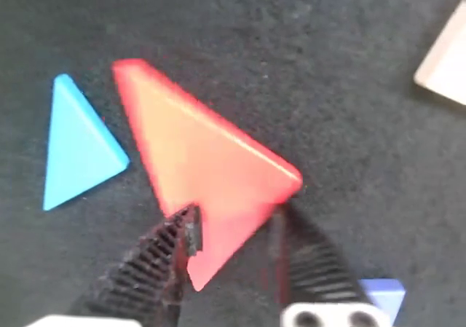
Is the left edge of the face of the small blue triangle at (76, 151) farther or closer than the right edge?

farther

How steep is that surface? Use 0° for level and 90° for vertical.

1°

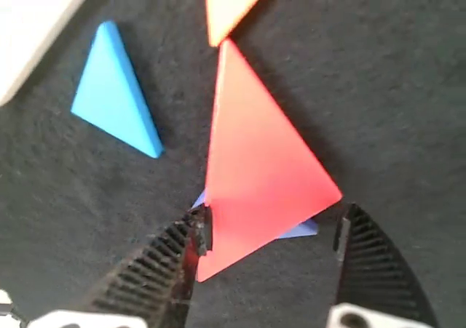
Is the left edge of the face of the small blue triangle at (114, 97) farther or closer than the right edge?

farther

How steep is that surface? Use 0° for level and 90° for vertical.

2°

